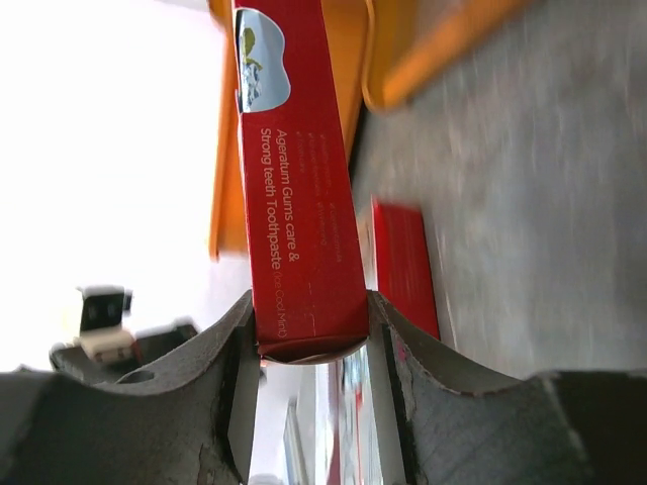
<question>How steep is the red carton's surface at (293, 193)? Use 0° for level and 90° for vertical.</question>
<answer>86°.</answer>
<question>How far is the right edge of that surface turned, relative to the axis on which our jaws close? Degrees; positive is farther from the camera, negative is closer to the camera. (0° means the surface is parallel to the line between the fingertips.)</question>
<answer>9</answer>
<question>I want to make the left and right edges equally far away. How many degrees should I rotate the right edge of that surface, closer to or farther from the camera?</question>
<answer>Turn it closer to the camera by 6°.</answer>
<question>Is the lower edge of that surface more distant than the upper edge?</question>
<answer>No.</answer>
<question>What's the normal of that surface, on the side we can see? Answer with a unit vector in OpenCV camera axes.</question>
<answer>(0.16, -0.34, -0.93)</answer>
